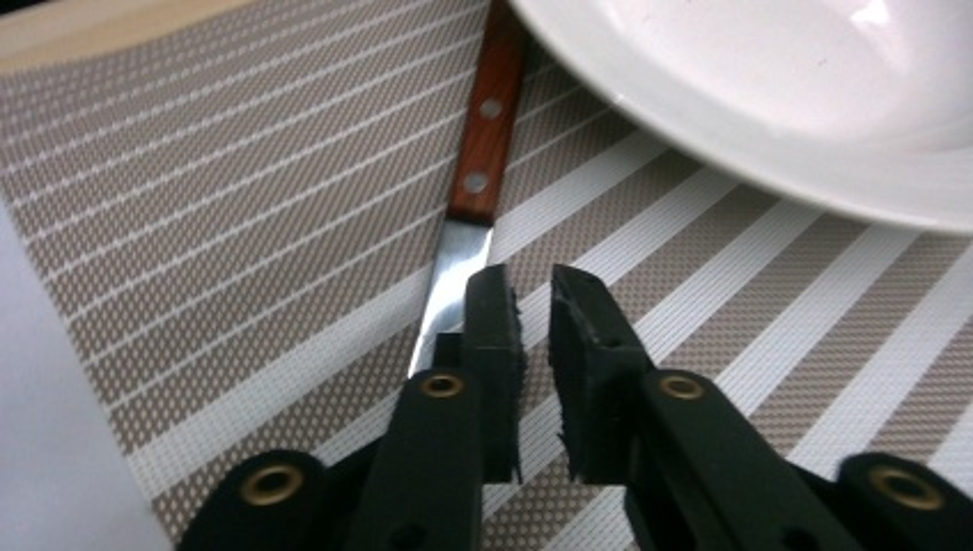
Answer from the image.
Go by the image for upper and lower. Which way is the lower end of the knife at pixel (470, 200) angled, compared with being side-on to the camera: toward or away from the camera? toward the camera
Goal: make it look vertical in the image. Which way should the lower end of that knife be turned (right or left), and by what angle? turn it right by 14 degrees
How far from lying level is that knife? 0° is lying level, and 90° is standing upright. 6 degrees
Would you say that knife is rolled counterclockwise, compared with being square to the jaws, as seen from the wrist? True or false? false
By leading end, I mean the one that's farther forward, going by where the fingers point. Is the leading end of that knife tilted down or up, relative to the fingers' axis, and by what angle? up by 50 degrees
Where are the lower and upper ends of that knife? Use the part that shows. (427, 379) and (518, 4)
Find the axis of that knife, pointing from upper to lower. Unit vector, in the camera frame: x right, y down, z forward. x=-0.20, y=0.91, z=-0.36
